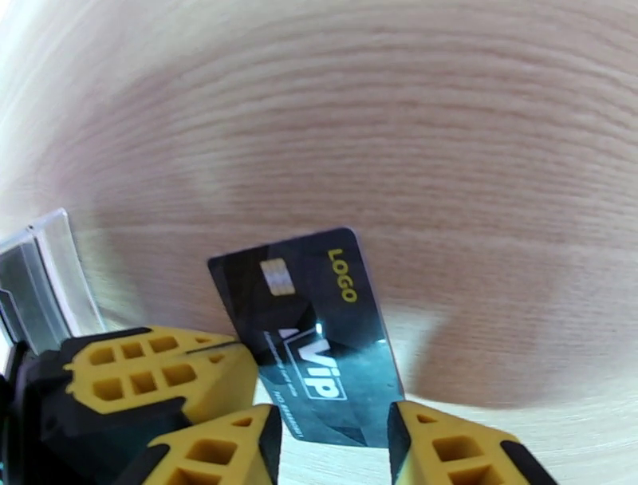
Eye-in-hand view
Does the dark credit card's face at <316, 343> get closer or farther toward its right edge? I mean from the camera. closer
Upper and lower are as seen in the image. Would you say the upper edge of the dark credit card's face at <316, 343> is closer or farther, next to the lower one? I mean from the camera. closer
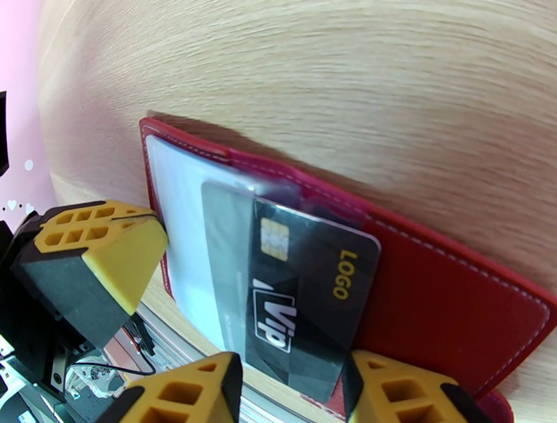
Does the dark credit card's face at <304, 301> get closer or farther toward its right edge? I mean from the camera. closer
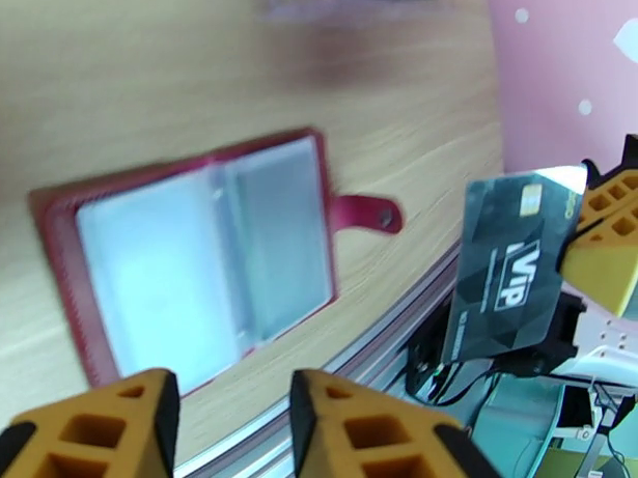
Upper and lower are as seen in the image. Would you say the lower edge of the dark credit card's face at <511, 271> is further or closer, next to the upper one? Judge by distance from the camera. further
